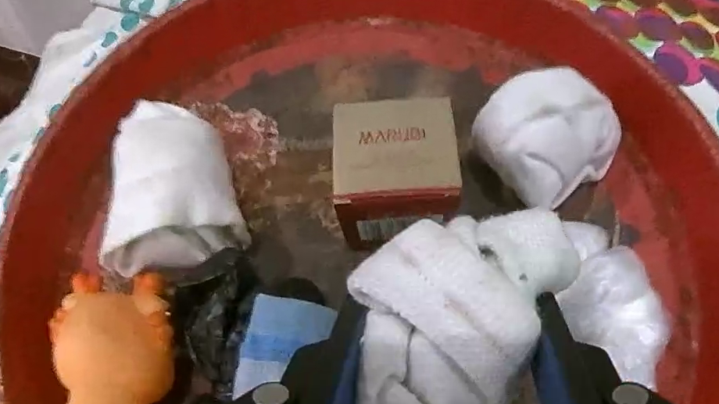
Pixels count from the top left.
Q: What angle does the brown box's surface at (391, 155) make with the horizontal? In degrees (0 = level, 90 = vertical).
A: 0 deg
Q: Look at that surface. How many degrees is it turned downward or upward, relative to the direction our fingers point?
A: 44 deg up
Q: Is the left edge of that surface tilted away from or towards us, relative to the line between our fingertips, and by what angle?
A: 3 deg towards
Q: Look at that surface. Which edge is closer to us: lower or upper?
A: Lower
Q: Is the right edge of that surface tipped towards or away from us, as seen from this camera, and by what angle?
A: 3 deg towards
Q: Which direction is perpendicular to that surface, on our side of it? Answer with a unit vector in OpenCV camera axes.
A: (-0.10, -0.43, -0.90)
